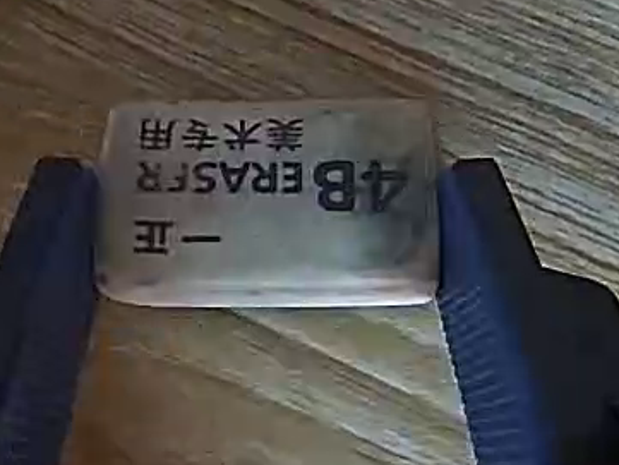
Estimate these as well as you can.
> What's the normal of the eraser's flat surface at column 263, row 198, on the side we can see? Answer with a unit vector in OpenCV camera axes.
(0.01, -0.30, -0.95)
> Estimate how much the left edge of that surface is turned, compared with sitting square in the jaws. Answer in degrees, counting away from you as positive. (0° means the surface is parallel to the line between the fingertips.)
2
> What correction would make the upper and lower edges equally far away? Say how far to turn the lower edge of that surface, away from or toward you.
Turn it away from me by 19°.
